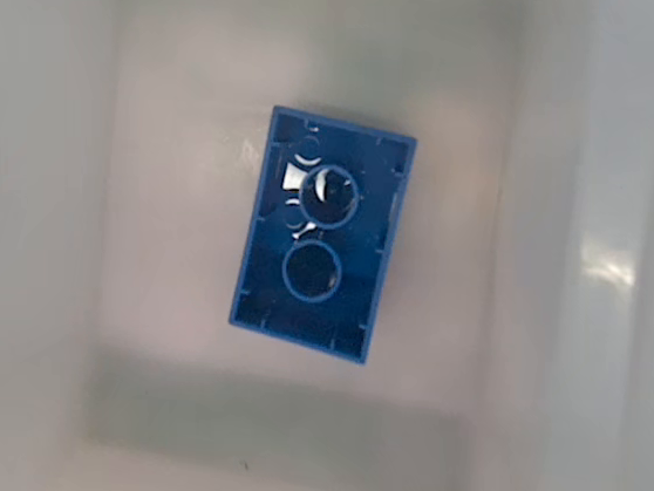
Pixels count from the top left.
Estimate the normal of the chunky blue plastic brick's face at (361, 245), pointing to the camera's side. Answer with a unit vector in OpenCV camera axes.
x=-0.03, y=0.12, z=-0.99
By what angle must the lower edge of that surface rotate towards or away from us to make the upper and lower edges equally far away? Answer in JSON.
{"turn": "towards", "degrees": 7}
